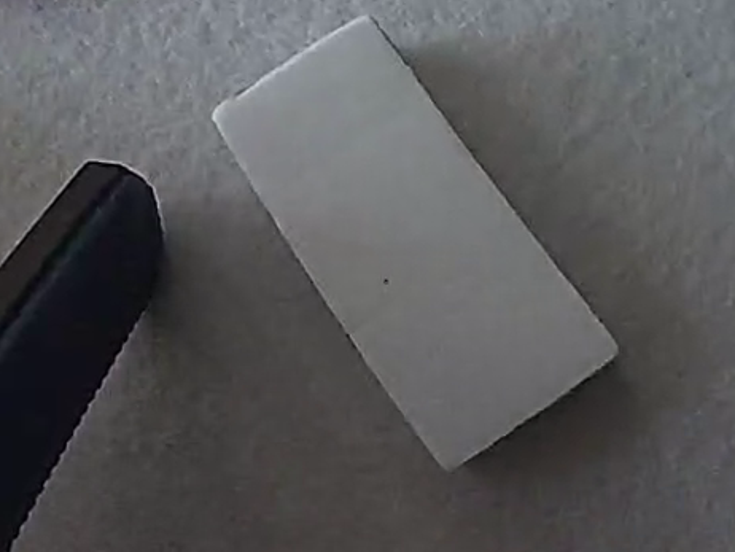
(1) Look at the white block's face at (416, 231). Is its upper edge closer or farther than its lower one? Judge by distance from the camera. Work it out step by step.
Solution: Normal (right, down, forward): x=-0.21, y=-0.14, z=-0.97
Result: Farther.
